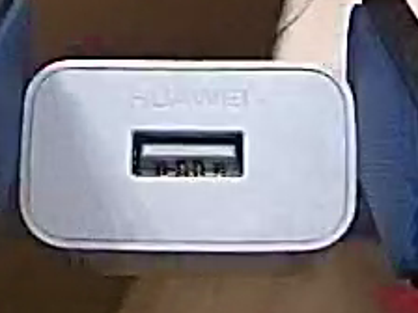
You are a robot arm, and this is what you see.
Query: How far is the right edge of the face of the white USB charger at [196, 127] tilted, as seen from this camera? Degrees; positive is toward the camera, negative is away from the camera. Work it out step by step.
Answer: Normal (right, down, forward): [0.03, 0.11, -0.99]
Result: -1
